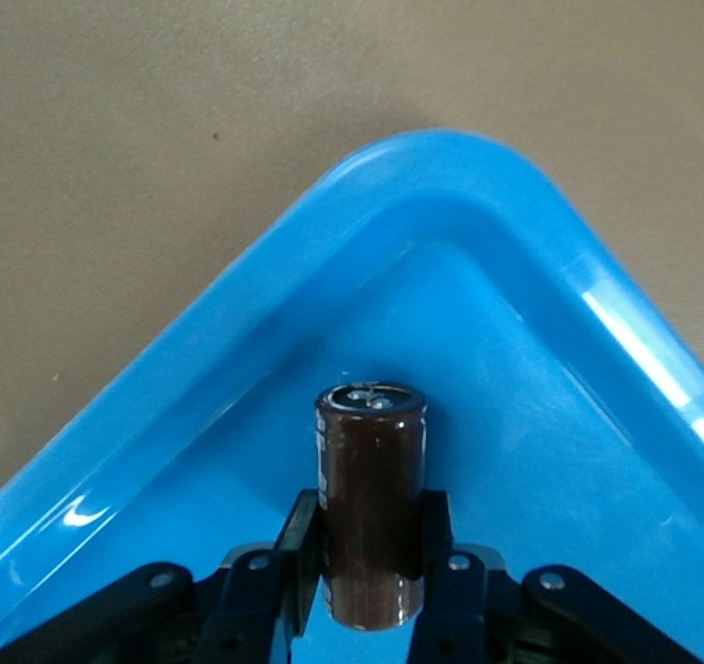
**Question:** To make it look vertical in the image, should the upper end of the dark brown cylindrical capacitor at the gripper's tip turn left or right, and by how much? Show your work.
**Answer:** Ends: upper <369, 383>; lower <372, 629>
Result: Turn it right by 1 degree.

